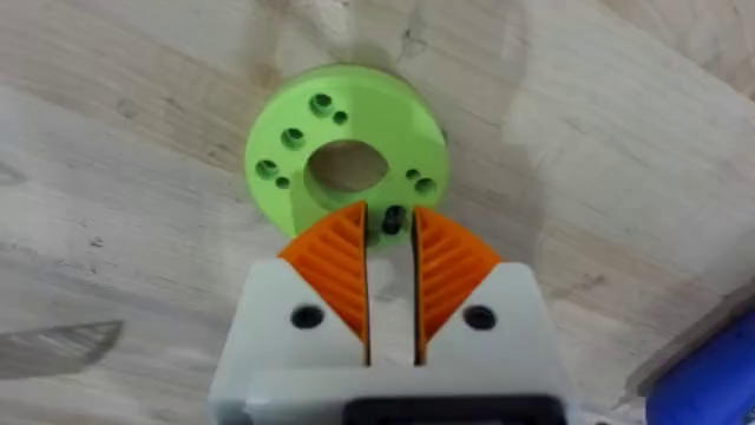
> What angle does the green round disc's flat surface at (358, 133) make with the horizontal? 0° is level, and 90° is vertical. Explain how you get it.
Normal (right, down, forward): x=0.01, y=0.57, z=-0.82
Up: x=0.02, y=0.57, z=-0.82
Result: 1 deg
